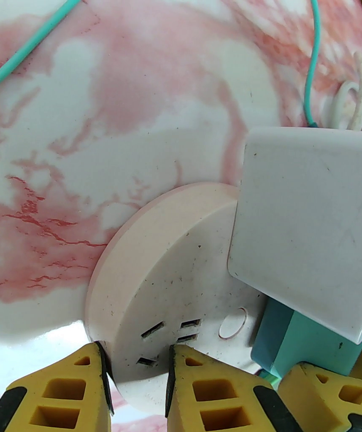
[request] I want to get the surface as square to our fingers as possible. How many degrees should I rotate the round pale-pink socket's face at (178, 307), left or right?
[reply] turn it left by 21 deg
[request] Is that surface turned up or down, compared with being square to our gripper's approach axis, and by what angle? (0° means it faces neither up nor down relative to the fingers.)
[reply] up by 12 deg
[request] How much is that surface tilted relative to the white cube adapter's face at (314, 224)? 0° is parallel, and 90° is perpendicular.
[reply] 84 deg
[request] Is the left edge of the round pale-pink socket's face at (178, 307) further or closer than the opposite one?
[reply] closer
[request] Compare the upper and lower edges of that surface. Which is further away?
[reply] lower
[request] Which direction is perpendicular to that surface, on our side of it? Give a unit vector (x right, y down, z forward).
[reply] [0.53, 0.24, -0.81]
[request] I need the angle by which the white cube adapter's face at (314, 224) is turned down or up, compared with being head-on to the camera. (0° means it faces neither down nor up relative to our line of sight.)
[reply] down by 5 deg
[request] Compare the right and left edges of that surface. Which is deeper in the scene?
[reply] left
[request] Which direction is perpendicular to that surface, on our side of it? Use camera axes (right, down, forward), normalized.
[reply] [-0.78, 0.05, -0.62]
